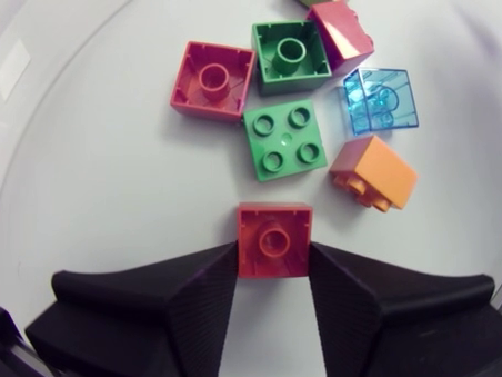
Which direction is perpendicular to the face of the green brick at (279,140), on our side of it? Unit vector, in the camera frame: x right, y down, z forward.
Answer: (0.05, 0.06, -1.00)
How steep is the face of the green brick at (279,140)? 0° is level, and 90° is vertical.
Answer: 1°
